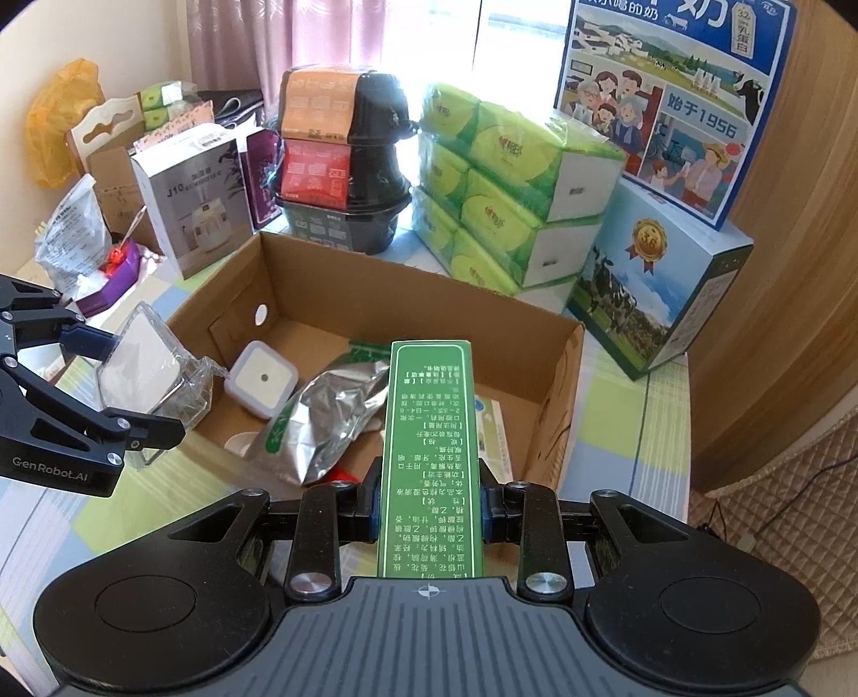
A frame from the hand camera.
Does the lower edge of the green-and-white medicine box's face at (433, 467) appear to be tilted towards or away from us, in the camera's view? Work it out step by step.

Normal (right, down, forward): [-0.03, -0.66, -0.75]
Result: towards

